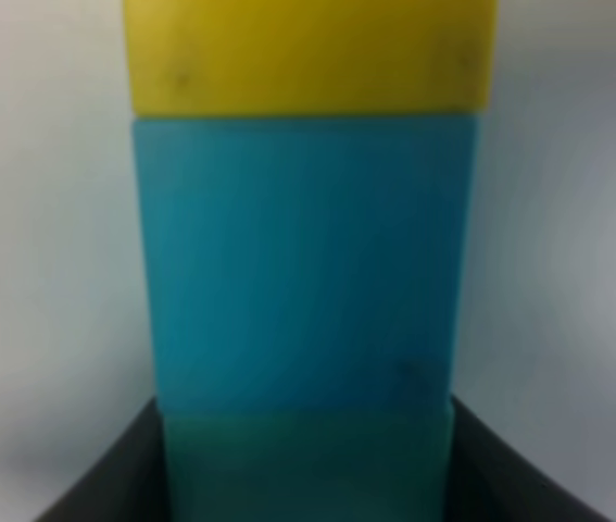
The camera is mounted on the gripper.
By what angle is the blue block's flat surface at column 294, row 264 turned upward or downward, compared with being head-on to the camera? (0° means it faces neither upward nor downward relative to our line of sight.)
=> 20° down
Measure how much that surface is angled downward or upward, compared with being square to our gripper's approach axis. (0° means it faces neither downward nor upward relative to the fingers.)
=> 2° up
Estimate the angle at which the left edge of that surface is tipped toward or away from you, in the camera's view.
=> 2° toward
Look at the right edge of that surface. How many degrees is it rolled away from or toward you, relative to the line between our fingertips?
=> 1° toward
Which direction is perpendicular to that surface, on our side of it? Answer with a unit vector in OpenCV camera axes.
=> [0.05, 0.34, -0.94]
